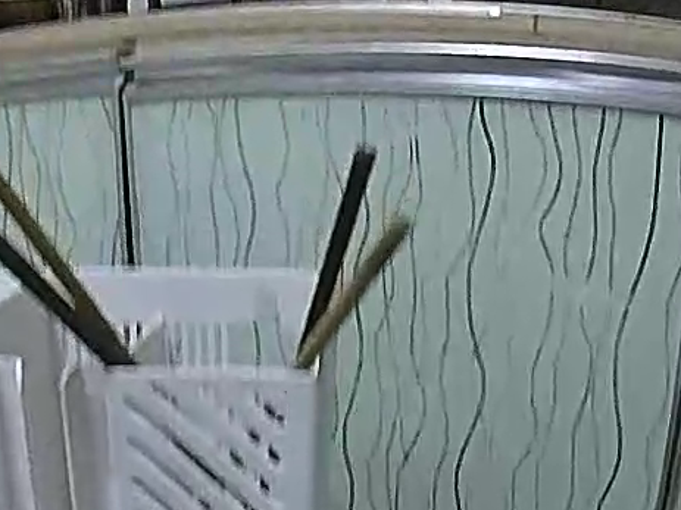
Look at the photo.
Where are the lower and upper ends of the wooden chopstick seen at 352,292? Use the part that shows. 298,367 and 406,217
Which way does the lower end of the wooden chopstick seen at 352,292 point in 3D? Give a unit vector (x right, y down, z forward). (-0.44, 0.66, 0.61)
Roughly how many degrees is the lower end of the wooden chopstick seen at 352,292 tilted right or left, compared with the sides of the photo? Left by 36°
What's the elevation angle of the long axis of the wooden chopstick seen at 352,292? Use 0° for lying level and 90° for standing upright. 51°
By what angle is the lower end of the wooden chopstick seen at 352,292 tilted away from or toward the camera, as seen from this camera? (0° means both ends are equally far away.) Away by 40°
